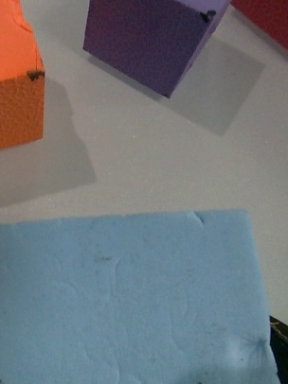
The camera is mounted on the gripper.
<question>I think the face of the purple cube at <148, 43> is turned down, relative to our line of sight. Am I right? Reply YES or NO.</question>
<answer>YES</answer>
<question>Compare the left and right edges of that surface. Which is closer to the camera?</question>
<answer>the right edge</answer>
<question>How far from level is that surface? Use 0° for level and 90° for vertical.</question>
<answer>88°</answer>
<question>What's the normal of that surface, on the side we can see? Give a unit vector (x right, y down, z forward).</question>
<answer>x=-0.47, y=0.79, z=-0.39</answer>
